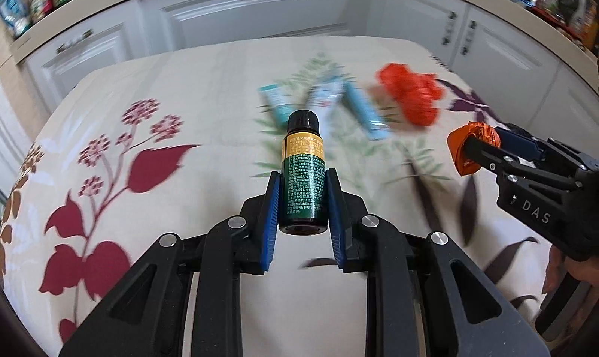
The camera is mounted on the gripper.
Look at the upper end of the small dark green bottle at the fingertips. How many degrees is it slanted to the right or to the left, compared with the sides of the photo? 0 deg
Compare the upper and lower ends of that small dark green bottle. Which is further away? the upper end
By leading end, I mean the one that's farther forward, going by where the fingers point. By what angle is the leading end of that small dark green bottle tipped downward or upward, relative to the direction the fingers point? 33 deg upward
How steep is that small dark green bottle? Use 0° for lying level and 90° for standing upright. 6 deg
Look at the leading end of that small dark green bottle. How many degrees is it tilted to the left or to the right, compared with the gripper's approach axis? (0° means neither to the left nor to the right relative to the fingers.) 1 deg to the right
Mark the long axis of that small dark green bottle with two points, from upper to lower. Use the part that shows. 302,109 and 301,235
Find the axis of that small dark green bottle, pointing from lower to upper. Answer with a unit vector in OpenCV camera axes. x=0.01, y=-0.89, z=0.46
